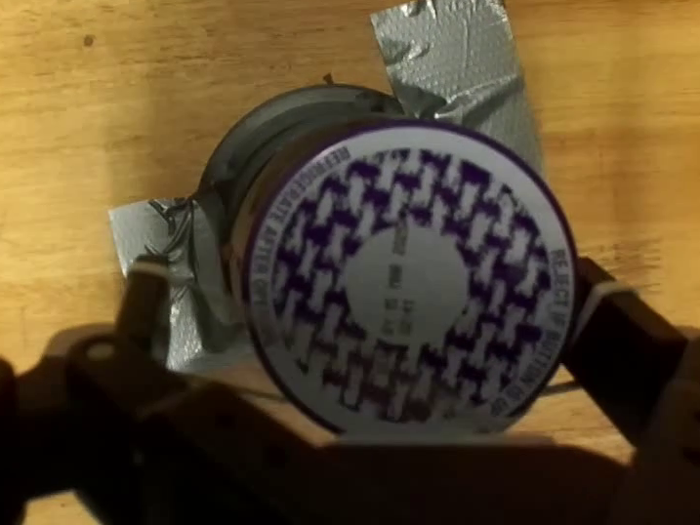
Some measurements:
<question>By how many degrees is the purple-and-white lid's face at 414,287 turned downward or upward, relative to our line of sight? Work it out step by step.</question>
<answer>Normal (right, down, forward): (0.14, 0.24, -0.96)
Result: 16 degrees downward.</answer>
